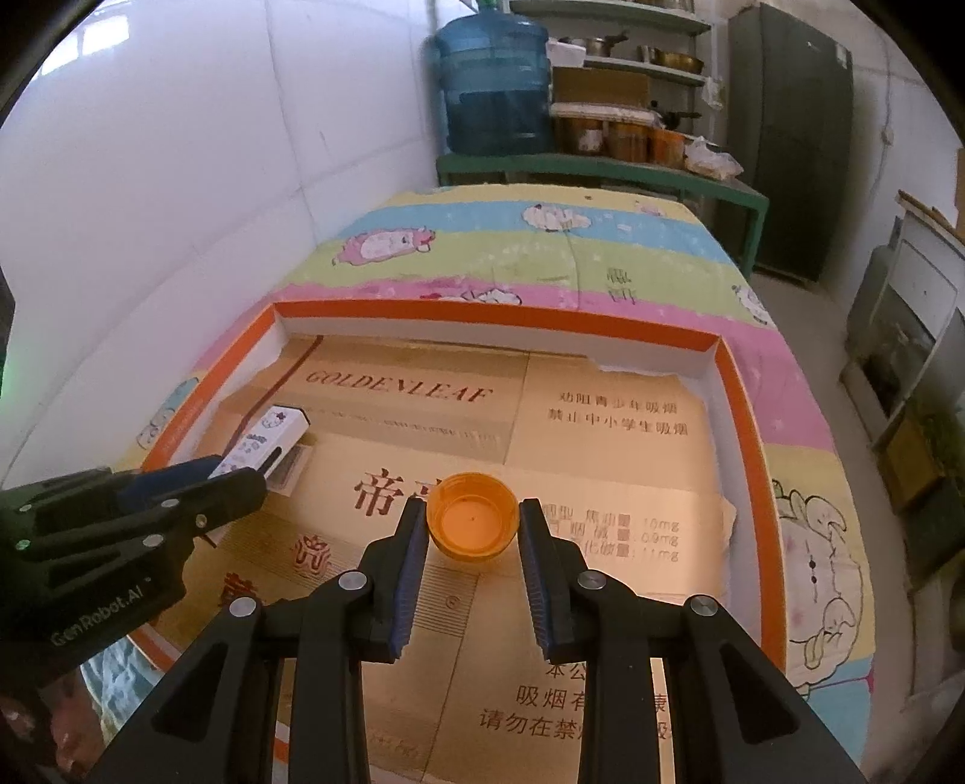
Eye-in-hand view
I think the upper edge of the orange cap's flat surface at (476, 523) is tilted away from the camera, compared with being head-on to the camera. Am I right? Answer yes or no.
Yes
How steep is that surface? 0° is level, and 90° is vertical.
10°
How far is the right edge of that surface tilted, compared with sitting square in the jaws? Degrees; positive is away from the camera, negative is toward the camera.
-4
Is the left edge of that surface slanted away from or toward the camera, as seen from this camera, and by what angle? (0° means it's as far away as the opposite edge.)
Away by 4°
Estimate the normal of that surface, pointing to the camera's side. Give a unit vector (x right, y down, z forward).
[-0.06, -0.59, -0.81]
